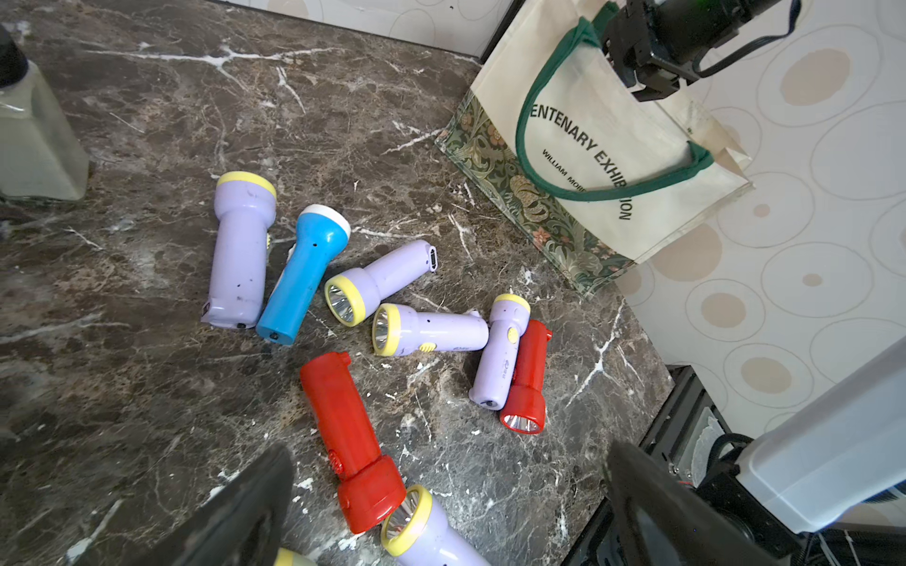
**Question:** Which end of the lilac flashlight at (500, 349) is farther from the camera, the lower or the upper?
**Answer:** Upper

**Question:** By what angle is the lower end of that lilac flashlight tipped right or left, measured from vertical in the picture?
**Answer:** 16 deg left

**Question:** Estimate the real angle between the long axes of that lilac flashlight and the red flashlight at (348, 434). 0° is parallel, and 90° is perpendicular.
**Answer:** 51 deg

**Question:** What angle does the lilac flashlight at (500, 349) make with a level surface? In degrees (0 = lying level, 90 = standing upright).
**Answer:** 5 deg

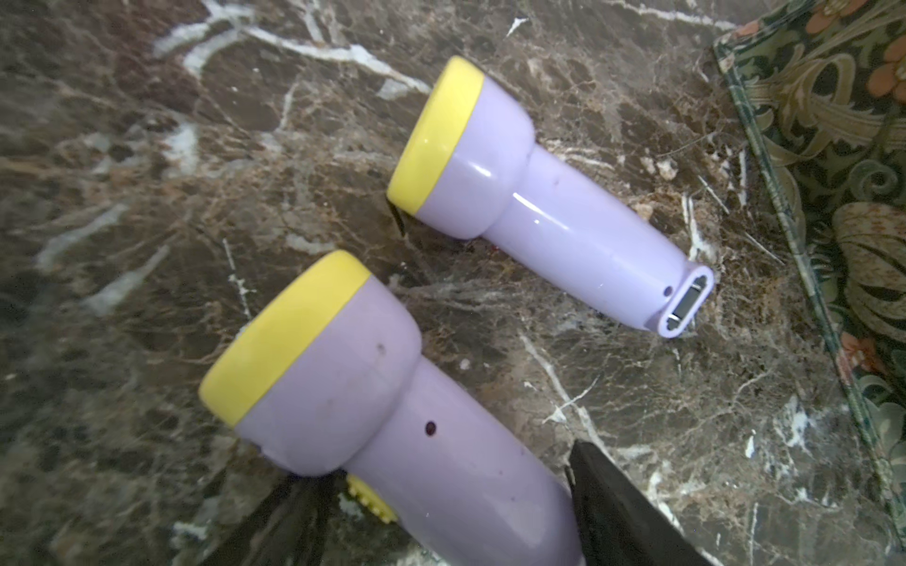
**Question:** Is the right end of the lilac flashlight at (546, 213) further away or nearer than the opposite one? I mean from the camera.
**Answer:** Further away

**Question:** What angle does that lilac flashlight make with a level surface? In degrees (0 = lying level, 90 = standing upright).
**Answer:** 4 deg

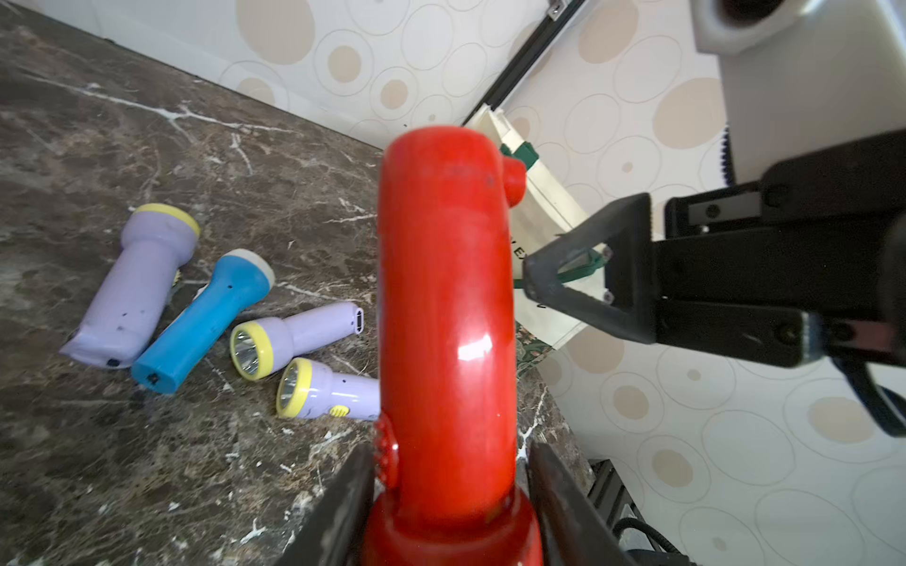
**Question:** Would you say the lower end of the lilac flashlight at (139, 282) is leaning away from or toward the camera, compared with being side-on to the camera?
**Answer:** Toward

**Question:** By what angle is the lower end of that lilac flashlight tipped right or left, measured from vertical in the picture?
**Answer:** 25 deg left

